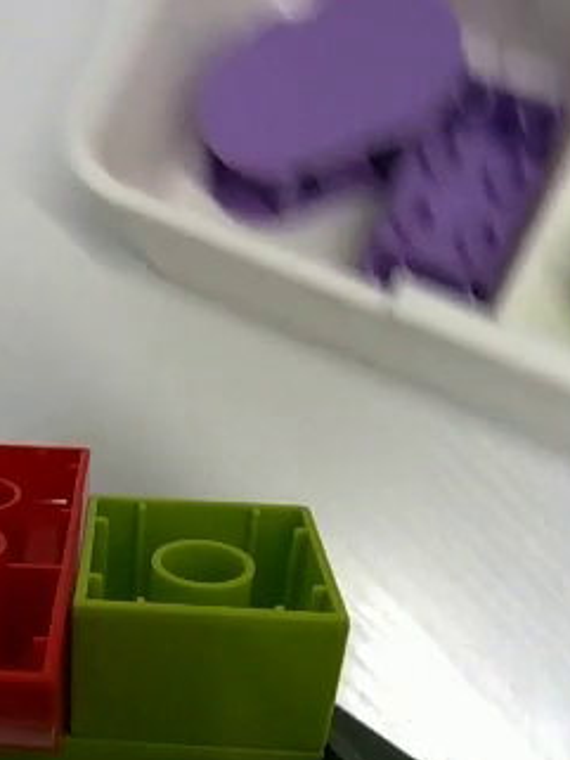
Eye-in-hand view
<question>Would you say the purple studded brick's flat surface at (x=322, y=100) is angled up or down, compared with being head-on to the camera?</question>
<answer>up</answer>
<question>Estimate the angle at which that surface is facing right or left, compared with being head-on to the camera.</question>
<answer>right by 4 degrees</answer>
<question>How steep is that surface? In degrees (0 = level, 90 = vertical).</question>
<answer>2 degrees</answer>
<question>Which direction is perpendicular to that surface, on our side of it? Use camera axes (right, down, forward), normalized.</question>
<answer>x=0.04, y=-0.21, z=-0.98</answer>
